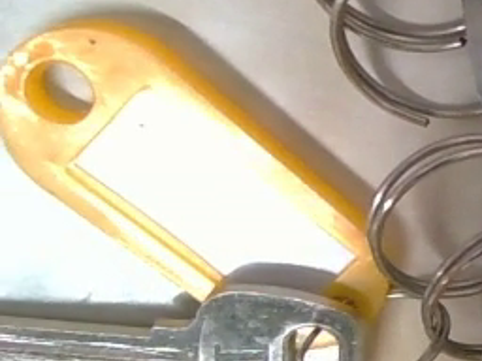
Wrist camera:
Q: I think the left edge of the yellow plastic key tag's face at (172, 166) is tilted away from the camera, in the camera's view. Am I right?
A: Yes.
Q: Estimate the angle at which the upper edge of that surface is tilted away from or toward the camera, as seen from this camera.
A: Toward by 25°.
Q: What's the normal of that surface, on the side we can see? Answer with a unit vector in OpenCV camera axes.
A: (-0.26, 0.42, -0.87)
